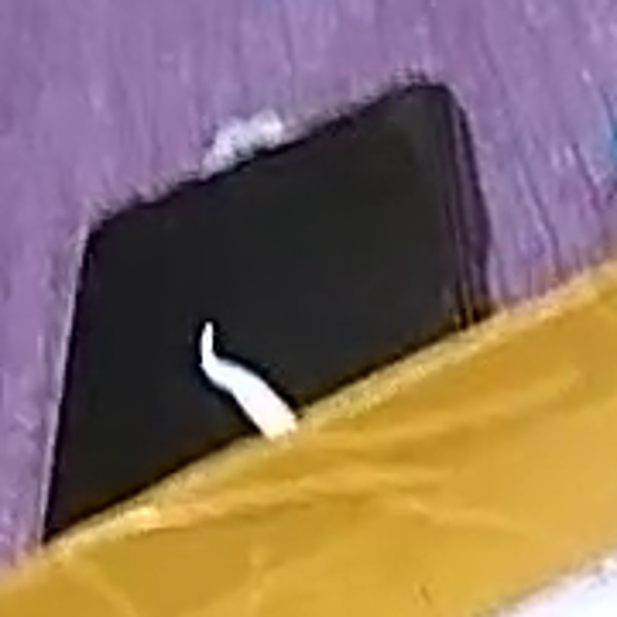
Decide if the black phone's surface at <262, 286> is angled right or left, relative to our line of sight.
left
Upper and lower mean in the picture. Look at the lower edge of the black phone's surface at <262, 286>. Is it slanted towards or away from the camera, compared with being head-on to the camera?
towards the camera
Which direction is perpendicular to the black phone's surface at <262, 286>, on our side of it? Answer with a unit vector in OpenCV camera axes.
(-0.46, -0.75, -0.48)
